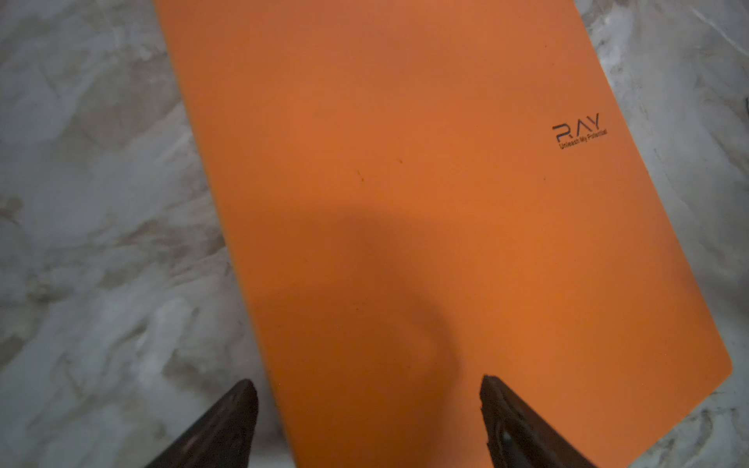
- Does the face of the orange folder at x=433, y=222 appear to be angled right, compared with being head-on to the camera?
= yep
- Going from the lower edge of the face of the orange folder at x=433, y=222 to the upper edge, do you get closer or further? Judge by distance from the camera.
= further
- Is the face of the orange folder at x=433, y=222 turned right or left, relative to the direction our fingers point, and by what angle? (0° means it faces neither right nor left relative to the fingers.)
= 17 degrees right
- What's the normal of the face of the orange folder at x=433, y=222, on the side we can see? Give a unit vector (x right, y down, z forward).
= [0.27, -0.20, -0.94]
